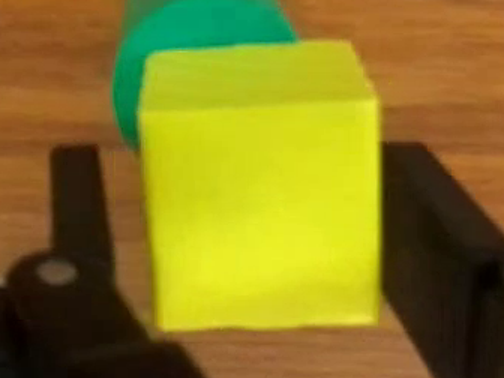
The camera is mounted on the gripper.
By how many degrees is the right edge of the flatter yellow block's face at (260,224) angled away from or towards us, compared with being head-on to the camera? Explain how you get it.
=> Normal (right, down, forward): (0.09, 0.32, -0.94)
Result: 6 degrees away.
